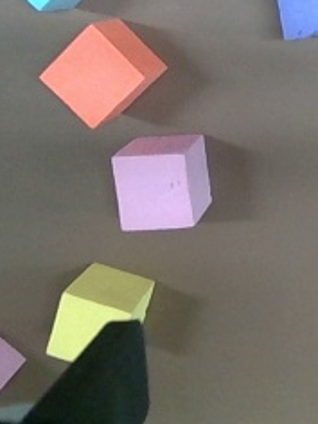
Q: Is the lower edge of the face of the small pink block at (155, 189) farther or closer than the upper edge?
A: Farther
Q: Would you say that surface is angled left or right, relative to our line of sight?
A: Left
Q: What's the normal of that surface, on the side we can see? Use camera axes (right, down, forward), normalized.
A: (-0.32, 0.32, -0.89)
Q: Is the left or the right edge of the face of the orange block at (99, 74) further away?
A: Left
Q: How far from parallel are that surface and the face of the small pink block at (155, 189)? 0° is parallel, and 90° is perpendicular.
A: 2°
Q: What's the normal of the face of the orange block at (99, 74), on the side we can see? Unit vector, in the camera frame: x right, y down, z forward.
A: (-0.34, 0.30, -0.89)
